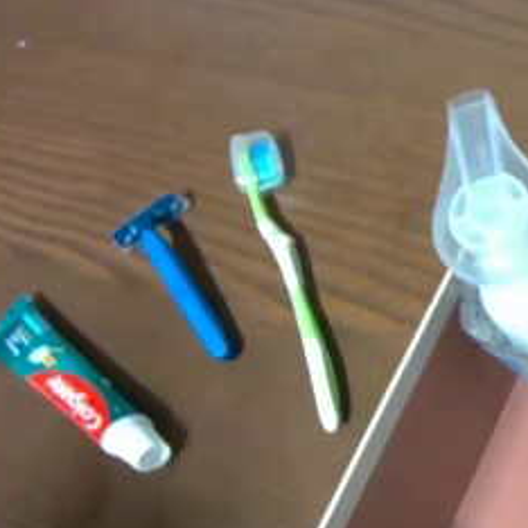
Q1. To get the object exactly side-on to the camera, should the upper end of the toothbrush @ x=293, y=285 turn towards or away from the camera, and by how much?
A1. Turn it 36° towards the camera.

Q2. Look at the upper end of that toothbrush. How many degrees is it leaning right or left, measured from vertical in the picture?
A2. 19° left.

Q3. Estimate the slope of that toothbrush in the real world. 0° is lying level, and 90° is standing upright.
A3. 1°.

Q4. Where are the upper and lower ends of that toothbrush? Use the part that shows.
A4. x=242, y=133 and x=342, y=428

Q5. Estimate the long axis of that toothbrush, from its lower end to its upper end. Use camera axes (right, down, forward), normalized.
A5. [-0.21, -0.78, 0.59]

